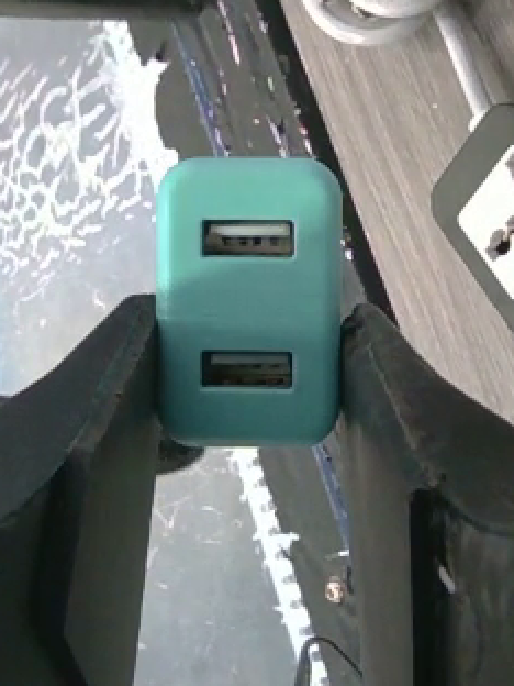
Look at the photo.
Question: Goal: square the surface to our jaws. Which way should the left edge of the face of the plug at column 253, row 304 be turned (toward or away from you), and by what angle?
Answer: turn it toward me by 1°

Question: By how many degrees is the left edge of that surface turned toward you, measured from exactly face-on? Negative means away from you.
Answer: -2

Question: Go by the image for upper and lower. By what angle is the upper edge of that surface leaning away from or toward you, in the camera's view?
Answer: toward by 7°

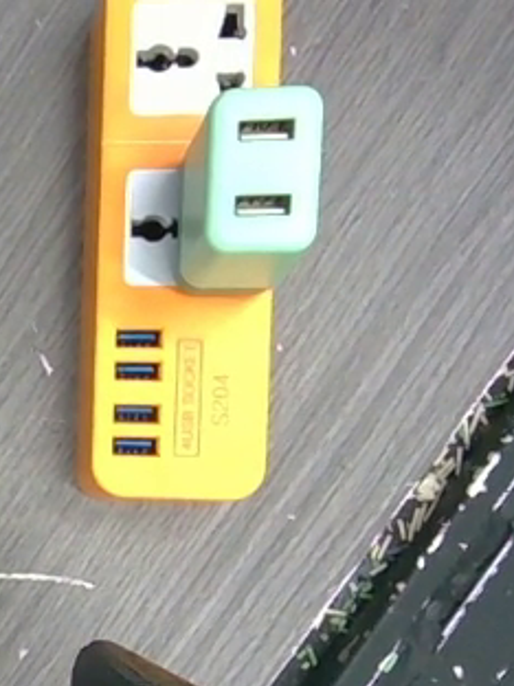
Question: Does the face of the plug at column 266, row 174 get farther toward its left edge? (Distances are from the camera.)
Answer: no

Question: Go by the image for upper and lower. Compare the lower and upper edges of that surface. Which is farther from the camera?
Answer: upper

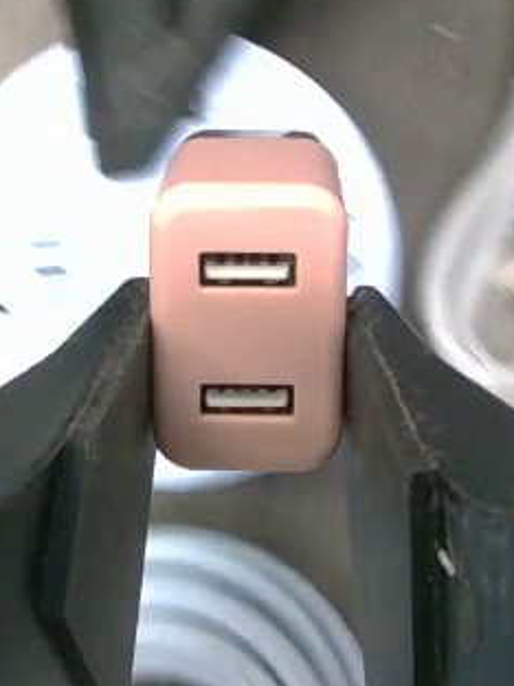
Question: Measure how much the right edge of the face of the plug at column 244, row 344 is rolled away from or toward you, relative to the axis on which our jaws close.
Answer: toward by 1°

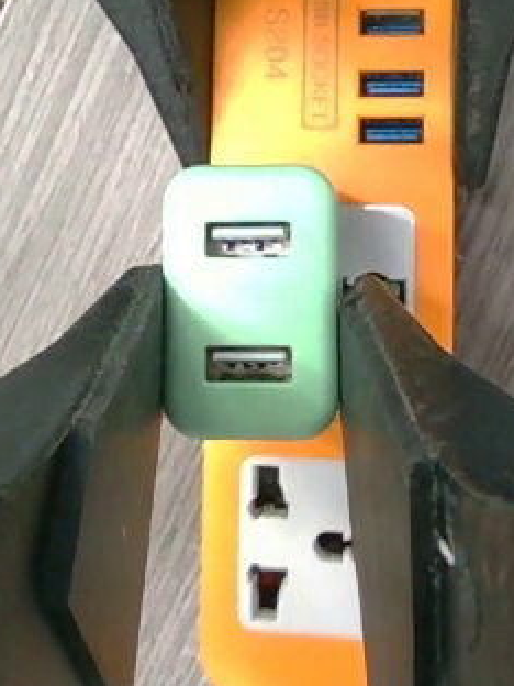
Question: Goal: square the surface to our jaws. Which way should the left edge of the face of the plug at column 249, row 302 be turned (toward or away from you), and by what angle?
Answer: turn it toward me by 4°

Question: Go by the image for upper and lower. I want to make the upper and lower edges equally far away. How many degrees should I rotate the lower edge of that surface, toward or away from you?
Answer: turn it toward me by 1°

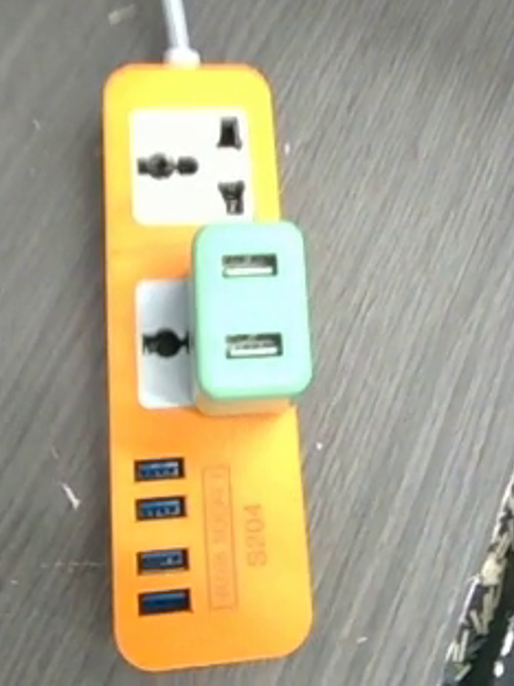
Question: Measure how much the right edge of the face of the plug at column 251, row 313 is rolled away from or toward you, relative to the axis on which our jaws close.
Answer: away by 7°

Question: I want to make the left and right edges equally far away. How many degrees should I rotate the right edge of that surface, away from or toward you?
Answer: turn it toward me by 5°

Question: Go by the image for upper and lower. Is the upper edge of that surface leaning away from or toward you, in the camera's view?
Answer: away

